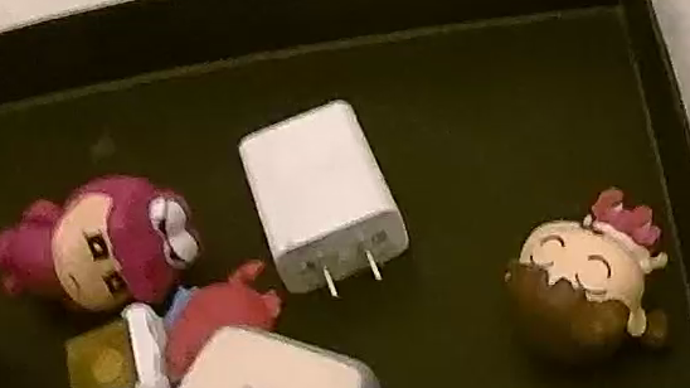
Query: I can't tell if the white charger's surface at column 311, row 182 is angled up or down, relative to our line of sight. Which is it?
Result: Up
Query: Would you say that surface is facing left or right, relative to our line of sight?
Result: Left
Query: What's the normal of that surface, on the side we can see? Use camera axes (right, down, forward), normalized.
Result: [-0.25, -0.63, -0.74]
